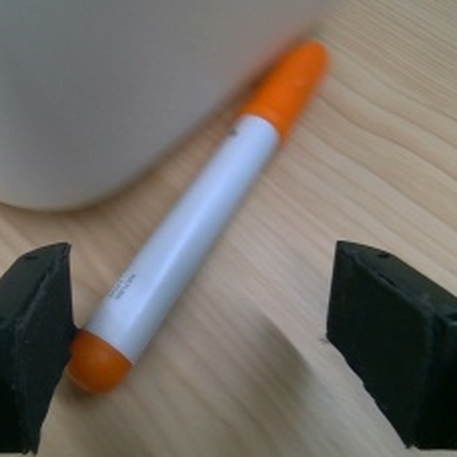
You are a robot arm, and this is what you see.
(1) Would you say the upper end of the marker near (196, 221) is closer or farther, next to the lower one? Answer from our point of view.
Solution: farther
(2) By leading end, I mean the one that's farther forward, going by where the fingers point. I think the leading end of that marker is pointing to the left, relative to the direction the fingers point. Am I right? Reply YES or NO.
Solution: NO
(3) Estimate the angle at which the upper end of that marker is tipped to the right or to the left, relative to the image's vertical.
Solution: right by 34°
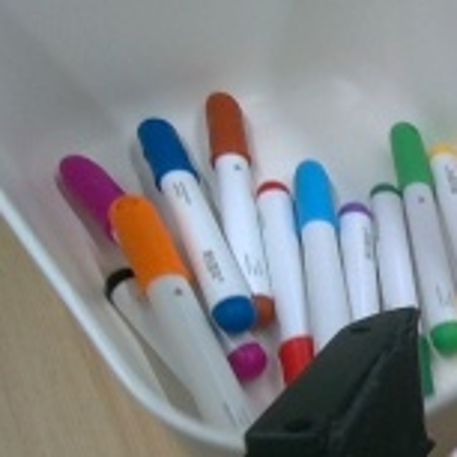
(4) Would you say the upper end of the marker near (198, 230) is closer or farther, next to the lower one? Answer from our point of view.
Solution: farther
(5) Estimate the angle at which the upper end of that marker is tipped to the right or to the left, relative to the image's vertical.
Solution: left by 23°
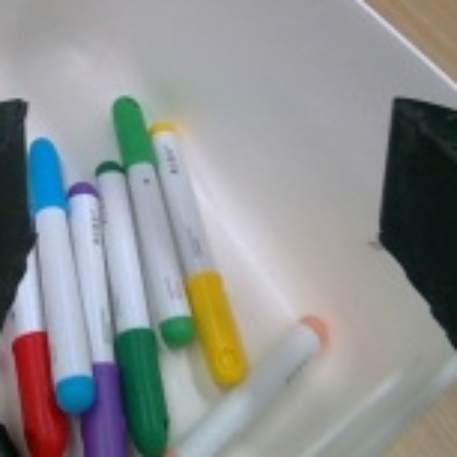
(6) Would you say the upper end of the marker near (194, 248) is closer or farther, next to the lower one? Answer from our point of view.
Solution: farther
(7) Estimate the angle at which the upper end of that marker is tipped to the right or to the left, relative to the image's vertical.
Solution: left by 16°
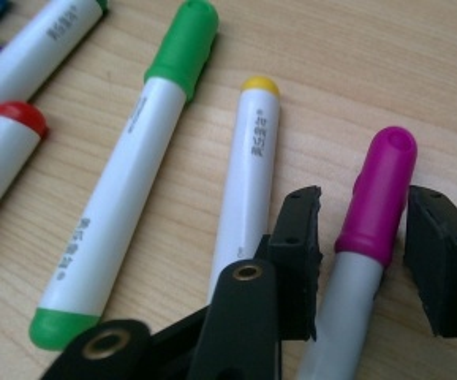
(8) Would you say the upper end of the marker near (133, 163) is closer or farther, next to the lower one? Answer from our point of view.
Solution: farther
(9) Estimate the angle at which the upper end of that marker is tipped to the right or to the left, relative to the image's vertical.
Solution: right by 24°
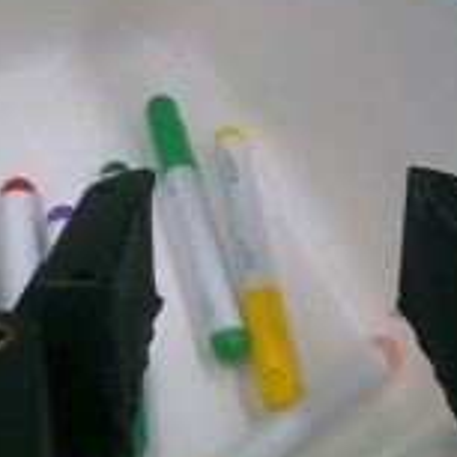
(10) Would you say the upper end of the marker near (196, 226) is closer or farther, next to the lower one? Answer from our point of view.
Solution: farther
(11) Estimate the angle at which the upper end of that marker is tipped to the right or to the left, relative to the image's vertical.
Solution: left by 16°
